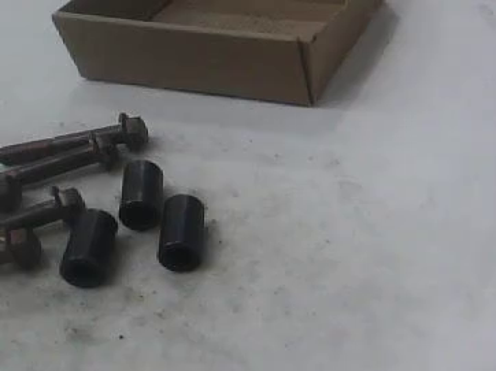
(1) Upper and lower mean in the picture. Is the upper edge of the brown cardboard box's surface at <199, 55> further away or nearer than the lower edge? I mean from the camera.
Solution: Nearer
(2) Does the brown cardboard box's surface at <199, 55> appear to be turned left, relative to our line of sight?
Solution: Yes
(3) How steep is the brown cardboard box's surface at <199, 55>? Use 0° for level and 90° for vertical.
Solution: 87°
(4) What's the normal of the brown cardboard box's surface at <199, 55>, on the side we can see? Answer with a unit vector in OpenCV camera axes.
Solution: x=-0.40, y=0.64, z=-0.65
